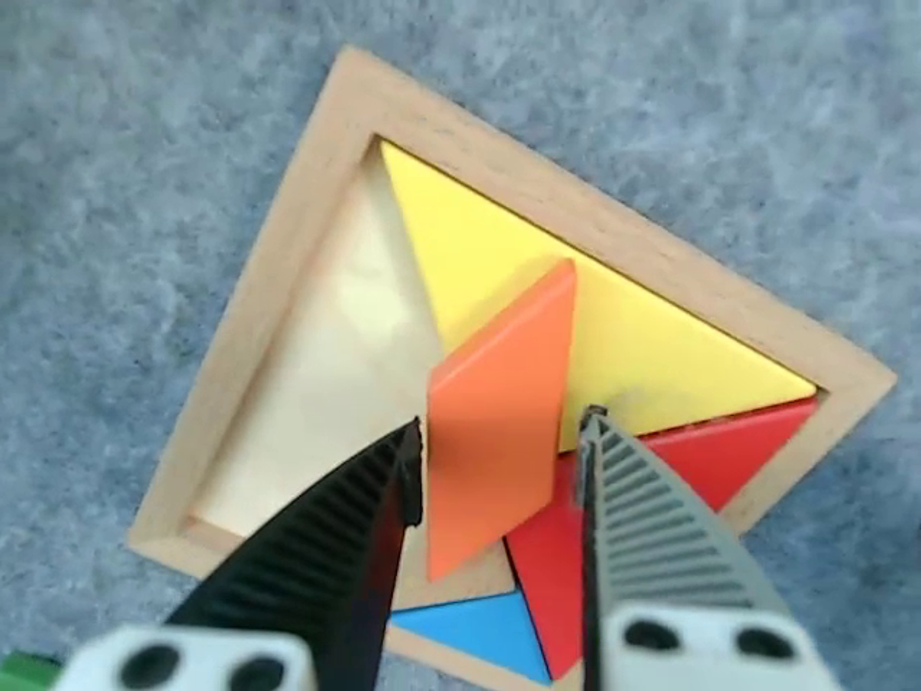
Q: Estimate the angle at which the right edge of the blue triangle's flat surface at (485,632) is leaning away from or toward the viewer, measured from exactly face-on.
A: 2° toward
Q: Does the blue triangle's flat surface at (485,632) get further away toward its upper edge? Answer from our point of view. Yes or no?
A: No
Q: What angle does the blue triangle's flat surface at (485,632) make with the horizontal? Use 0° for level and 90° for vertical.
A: 2°
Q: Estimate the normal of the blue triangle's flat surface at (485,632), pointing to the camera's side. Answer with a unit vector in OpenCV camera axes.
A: [-0.05, 0.45, -0.89]
